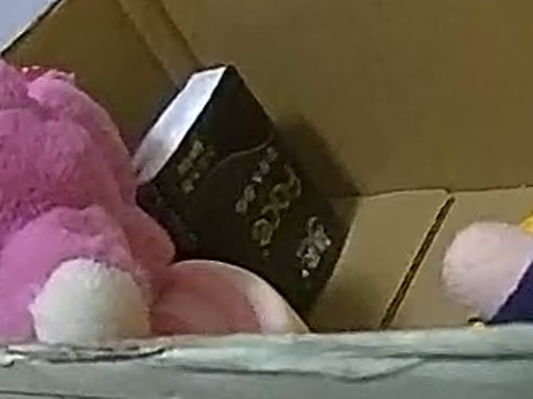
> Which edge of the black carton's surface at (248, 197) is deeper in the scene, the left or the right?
right
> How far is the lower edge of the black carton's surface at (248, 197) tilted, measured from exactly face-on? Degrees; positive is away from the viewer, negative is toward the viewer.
-9
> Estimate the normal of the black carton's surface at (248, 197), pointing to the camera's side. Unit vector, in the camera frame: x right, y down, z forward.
[0.71, -0.11, -0.69]
